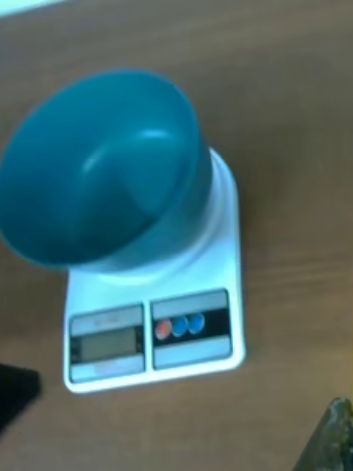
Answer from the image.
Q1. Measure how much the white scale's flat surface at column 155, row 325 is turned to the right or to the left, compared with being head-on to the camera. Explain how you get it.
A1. Normal (right, down, forward): x=-0.48, y=-0.28, z=-0.83
Result: 31 deg left.

